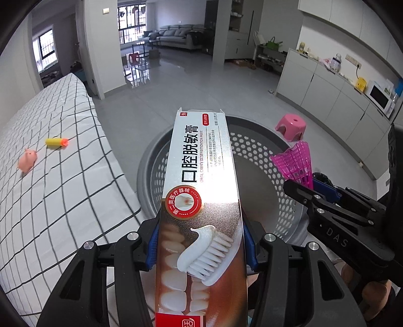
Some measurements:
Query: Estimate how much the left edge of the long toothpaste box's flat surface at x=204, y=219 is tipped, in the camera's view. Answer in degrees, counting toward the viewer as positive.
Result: 4
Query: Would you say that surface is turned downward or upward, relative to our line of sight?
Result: Up
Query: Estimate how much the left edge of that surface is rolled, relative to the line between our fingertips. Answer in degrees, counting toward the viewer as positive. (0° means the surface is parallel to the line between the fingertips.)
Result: 2
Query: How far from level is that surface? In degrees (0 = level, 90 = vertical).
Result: 3°
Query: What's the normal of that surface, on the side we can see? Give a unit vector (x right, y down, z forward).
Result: x=0.05, y=-0.58, z=-0.81
